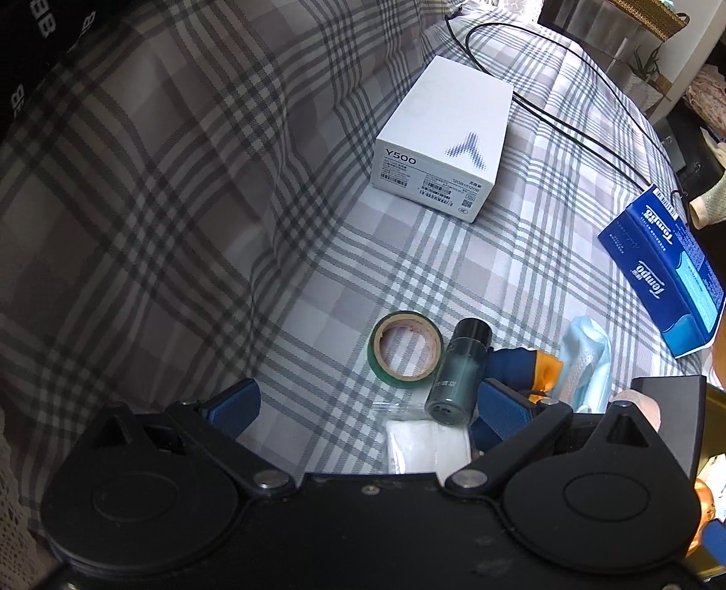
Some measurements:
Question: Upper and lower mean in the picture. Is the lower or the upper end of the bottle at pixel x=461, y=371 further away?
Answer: the upper end

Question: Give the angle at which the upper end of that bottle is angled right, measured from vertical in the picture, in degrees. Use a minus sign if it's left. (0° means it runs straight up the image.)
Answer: 17

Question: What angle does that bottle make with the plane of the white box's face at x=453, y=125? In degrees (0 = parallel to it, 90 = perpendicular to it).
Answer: 16°

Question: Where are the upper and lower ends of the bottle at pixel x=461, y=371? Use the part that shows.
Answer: x=477, y=318 and x=444, y=424

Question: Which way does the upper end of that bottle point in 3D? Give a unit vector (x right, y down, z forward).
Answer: [0.41, -0.66, 0.62]

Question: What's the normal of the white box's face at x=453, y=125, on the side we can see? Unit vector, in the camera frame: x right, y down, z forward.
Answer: [0.08, -0.39, -0.92]

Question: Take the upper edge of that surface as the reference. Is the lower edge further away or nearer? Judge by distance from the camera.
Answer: nearer

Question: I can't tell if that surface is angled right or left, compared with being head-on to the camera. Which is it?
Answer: right

